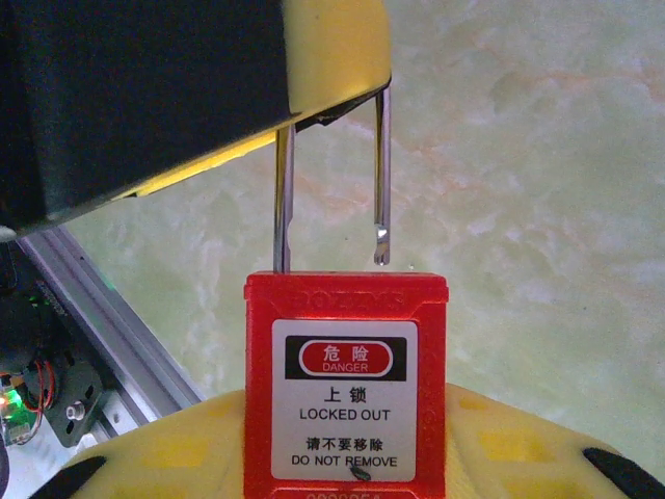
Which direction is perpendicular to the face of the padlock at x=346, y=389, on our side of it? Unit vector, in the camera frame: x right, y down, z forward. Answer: [-0.03, -0.05, -1.00]
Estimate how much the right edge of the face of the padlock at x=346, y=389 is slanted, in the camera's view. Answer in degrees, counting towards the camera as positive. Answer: 0
